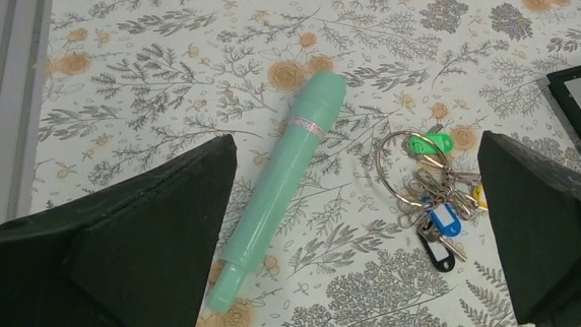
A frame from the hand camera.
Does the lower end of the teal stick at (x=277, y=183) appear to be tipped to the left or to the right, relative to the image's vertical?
to the left
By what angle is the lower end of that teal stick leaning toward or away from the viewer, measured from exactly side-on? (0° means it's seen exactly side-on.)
toward the viewer by 12°
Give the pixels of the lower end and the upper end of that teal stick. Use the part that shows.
(x=213, y=310) and (x=332, y=72)
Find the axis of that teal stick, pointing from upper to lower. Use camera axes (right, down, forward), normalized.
x=-0.43, y=0.87, z=-0.24
